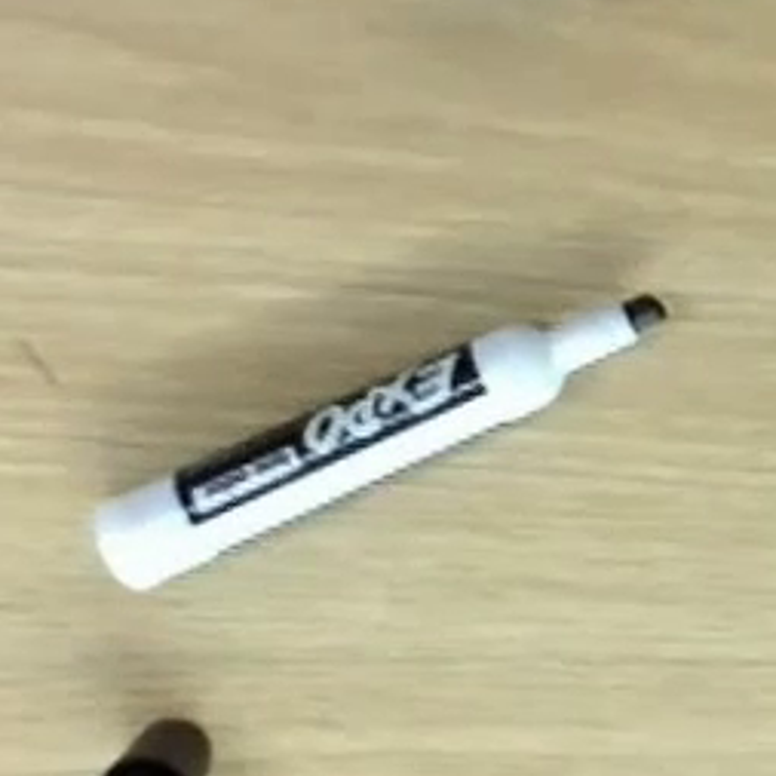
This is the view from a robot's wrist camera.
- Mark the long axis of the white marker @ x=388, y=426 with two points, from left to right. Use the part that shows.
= x=100, y=555 and x=662, y=304
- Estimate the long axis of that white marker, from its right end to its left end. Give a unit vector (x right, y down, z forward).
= [-0.88, 0.42, 0.20]
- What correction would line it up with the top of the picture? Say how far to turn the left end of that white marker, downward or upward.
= Turn it 24 degrees up
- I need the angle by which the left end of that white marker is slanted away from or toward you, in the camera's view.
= 12 degrees away
